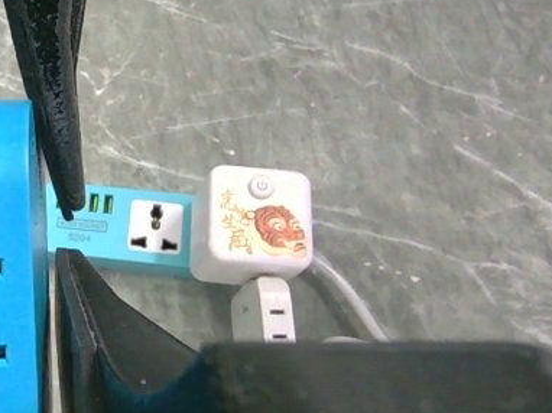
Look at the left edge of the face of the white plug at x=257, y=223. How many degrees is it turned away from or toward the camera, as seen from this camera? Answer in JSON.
{"direction": "toward", "degrees": 15}

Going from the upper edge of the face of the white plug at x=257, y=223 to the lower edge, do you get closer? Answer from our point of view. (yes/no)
yes

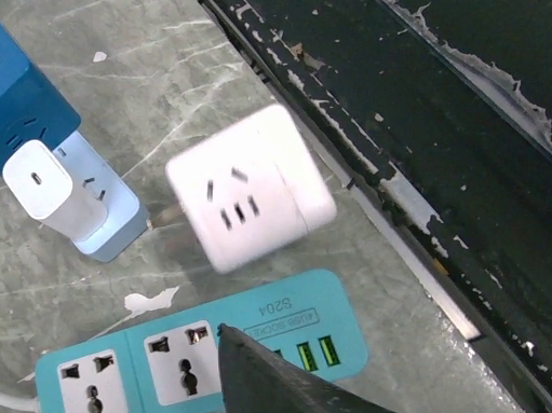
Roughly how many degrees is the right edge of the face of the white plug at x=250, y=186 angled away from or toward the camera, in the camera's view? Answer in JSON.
{"direction": "away", "degrees": 4}

